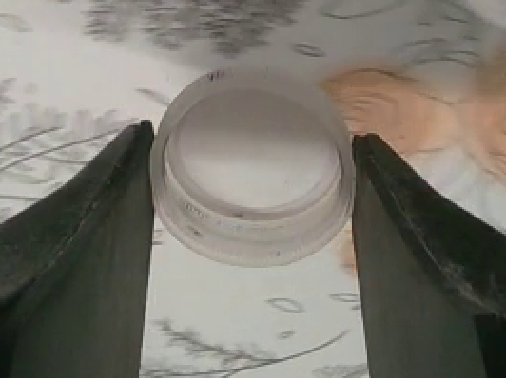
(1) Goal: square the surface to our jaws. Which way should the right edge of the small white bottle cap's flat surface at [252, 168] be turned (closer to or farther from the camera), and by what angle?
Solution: turn it farther from the camera by 5 degrees
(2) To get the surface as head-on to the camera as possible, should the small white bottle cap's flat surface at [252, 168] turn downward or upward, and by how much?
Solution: turn it up by 34 degrees
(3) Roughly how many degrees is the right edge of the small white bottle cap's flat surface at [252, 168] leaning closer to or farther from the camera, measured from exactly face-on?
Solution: closer by 7 degrees
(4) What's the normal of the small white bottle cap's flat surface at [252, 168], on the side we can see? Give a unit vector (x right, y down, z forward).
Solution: (-0.10, 0.58, -0.81)
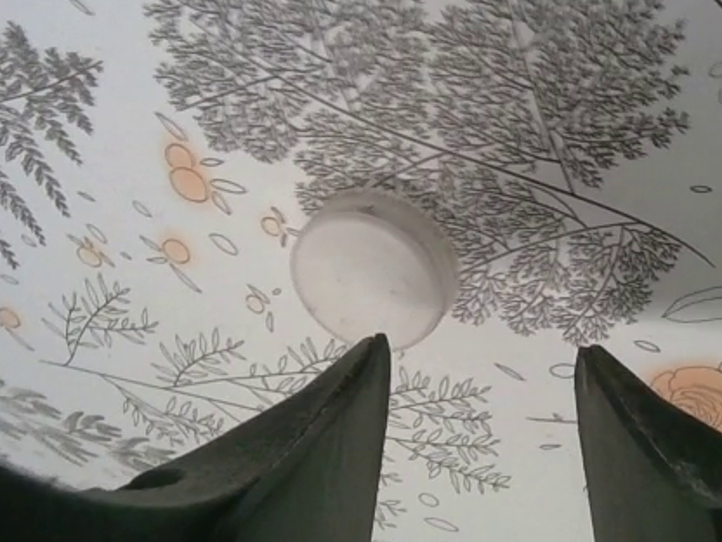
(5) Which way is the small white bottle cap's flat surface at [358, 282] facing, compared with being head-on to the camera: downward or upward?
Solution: down
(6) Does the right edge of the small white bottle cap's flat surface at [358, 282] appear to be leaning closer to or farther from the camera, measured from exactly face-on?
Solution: closer
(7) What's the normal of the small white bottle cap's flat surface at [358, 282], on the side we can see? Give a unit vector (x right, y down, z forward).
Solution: (-0.41, 0.51, -0.76)
